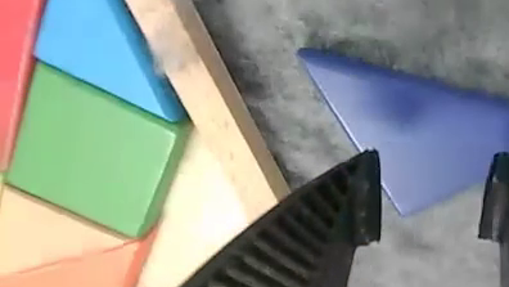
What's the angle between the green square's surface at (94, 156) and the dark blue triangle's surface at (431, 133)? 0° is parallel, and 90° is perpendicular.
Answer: 5°.
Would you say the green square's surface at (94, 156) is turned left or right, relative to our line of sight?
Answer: Left.
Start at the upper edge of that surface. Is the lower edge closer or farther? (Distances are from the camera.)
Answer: Farther.
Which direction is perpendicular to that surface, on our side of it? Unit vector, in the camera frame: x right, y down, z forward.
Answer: [-0.30, 0.44, -0.84]
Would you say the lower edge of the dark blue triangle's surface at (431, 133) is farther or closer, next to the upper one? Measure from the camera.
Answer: Farther.
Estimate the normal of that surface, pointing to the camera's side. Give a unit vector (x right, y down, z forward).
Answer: [-0.26, 0.52, -0.81]
